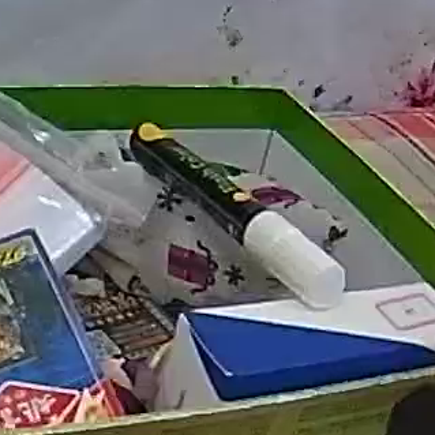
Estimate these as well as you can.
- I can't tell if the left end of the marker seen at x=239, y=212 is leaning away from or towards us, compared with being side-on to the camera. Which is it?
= away
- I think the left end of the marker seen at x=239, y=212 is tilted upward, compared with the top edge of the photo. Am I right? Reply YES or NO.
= YES
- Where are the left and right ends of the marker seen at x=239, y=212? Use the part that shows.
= x=134, y=129 and x=341, y=299
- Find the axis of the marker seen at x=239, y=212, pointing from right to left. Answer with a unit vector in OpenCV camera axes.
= [-0.51, -0.41, 0.76]
